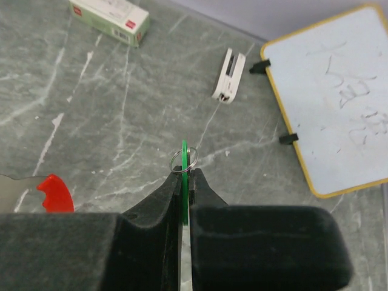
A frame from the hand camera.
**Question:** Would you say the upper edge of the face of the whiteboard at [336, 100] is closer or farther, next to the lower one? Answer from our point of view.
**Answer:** Farther.

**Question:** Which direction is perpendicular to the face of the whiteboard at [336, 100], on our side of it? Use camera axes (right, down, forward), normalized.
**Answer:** (-0.26, -0.11, -0.96)

